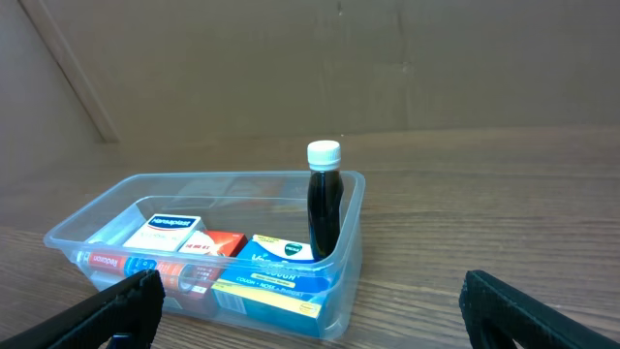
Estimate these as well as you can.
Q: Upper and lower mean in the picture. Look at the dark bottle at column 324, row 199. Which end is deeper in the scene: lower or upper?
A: Lower.
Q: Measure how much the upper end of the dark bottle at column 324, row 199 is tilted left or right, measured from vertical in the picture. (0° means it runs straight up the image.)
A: 1° right.
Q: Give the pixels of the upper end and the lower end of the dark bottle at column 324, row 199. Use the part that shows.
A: column 326, row 140 and column 323, row 260
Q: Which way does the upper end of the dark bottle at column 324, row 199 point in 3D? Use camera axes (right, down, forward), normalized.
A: (0.01, -0.98, -0.18)
